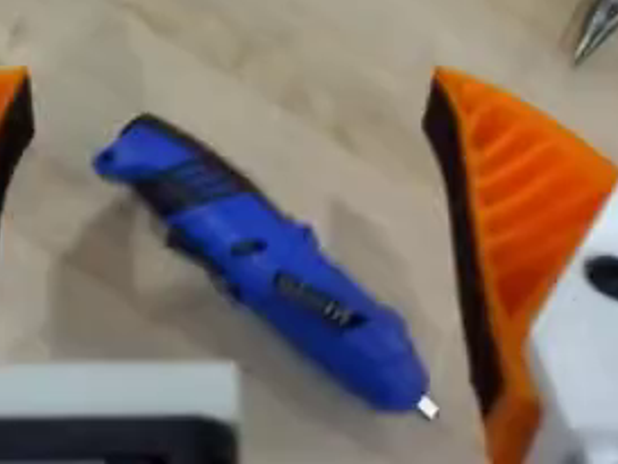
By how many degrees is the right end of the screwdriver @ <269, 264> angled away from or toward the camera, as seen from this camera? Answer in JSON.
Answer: {"direction": "away", "degrees": 8}
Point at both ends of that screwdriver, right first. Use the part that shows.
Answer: <435, 415> and <120, 129>
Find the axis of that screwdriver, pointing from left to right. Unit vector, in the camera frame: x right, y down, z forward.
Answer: [0.74, 0.65, 0.14]
